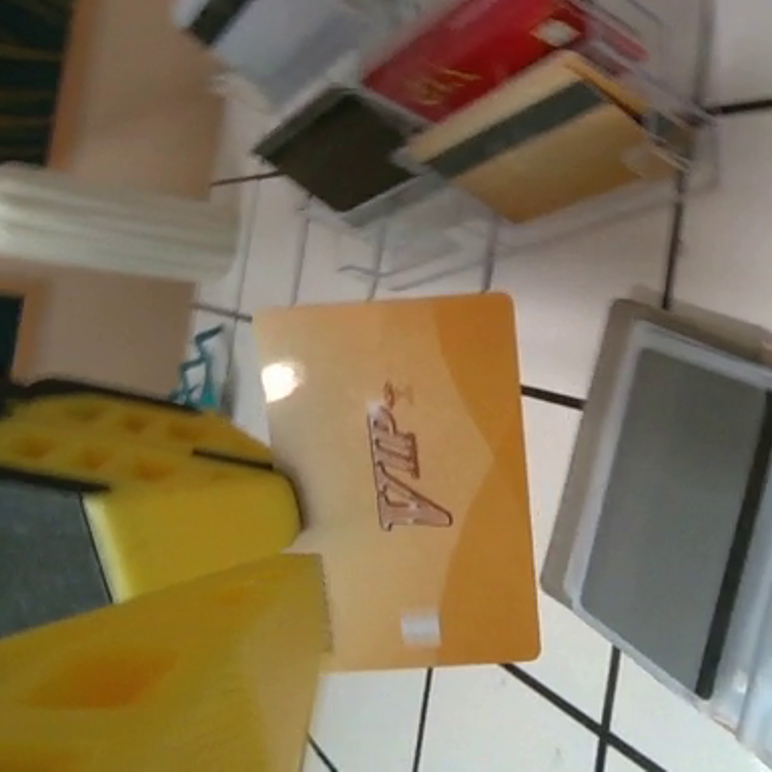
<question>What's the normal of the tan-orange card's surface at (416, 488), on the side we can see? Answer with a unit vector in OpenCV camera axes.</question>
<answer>[-0.24, 0.24, -0.94]</answer>
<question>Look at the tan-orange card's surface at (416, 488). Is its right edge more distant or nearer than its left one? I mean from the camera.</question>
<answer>nearer</answer>
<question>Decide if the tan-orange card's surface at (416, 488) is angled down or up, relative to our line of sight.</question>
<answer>down</answer>
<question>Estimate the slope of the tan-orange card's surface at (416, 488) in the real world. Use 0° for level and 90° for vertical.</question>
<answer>50 degrees</answer>
